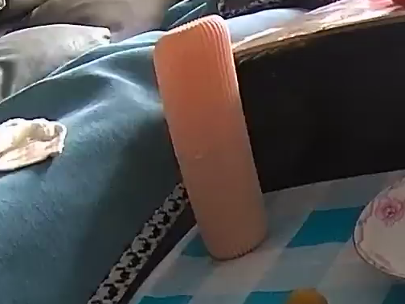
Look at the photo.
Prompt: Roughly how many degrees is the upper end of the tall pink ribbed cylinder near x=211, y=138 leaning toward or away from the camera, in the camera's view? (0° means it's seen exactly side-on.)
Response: 15 degrees toward the camera

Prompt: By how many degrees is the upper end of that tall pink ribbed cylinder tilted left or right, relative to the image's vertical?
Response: 13 degrees left

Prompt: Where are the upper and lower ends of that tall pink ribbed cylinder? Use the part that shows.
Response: x=190, y=22 and x=242, y=254

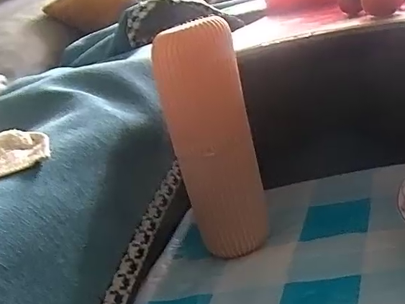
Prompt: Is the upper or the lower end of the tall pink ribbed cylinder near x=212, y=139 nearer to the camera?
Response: the upper end

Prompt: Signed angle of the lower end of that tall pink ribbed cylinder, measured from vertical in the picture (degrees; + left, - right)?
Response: -14

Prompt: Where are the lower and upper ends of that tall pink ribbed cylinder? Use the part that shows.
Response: x=245, y=255 and x=185, y=22

